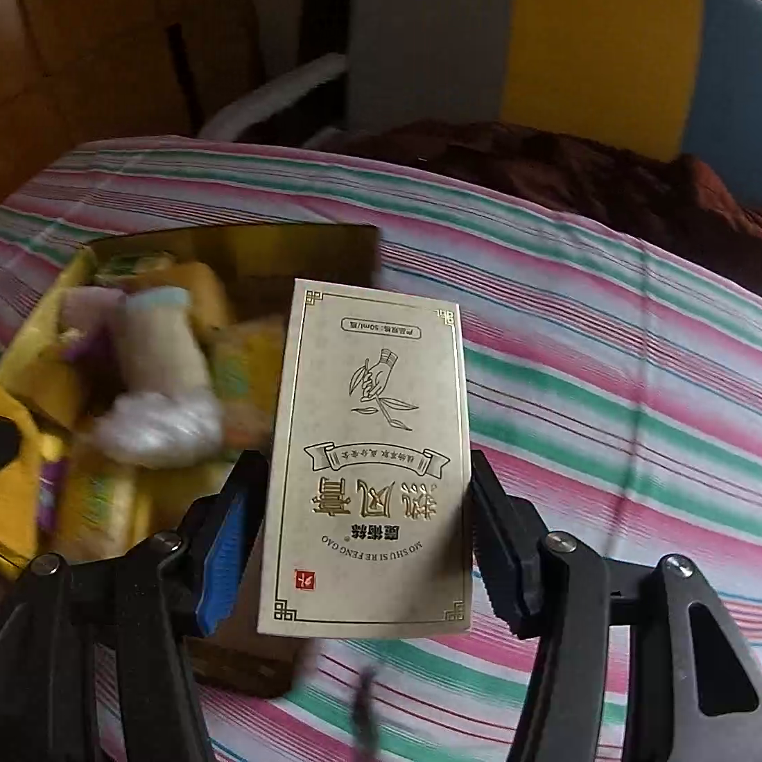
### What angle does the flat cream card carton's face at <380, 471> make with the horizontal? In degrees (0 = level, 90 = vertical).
18 deg

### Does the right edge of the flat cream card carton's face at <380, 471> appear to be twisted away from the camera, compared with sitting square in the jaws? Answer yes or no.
yes

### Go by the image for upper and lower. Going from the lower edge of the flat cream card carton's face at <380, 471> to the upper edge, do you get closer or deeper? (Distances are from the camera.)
deeper

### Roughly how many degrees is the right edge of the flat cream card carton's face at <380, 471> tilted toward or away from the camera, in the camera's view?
12 deg away from the camera

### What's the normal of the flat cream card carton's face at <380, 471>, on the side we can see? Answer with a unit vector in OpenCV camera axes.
(0.21, -0.38, -0.90)

